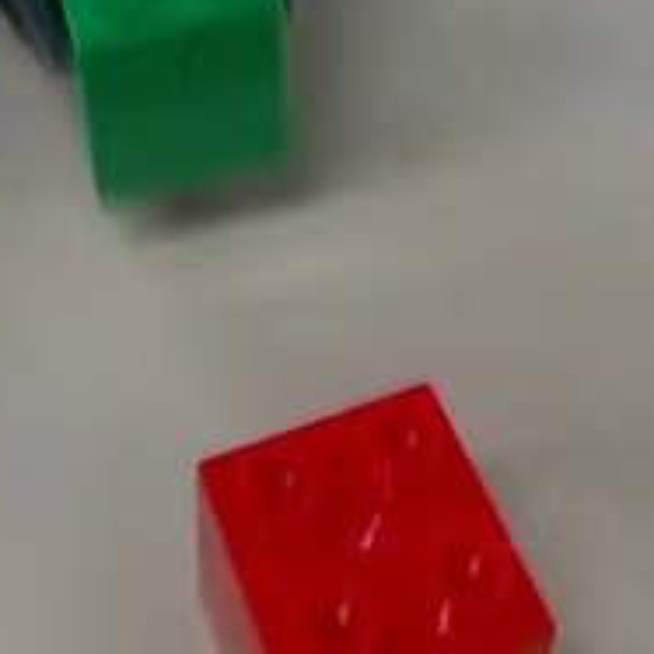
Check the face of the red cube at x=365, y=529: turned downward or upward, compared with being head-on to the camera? upward
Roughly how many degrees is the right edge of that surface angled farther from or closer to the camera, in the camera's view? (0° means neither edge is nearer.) farther from the camera by 1°
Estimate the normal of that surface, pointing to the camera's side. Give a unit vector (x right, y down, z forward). [0.00, -0.50, -0.86]
